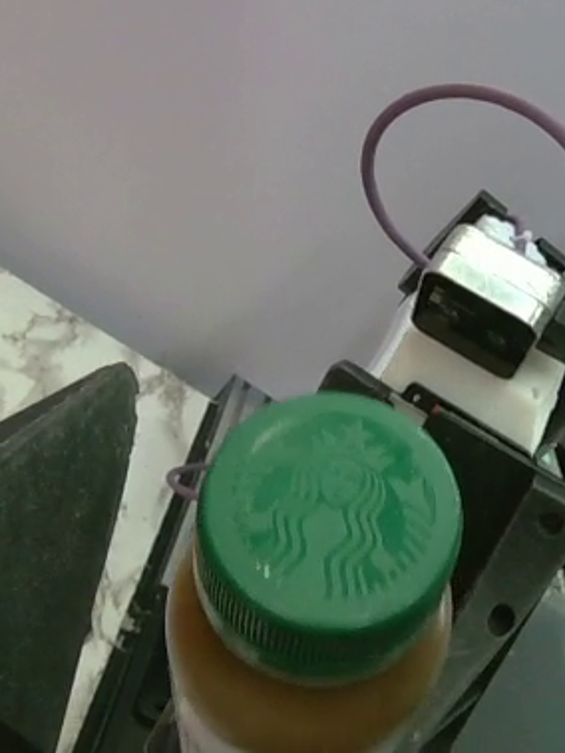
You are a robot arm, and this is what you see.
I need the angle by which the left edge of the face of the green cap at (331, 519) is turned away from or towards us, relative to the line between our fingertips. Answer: 10° towards us.
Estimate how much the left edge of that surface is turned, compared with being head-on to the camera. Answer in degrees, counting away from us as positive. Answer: -7
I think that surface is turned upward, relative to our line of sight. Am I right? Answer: Yes.
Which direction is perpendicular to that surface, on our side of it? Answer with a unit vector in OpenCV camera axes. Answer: (0.06, -0.51, -0.86)
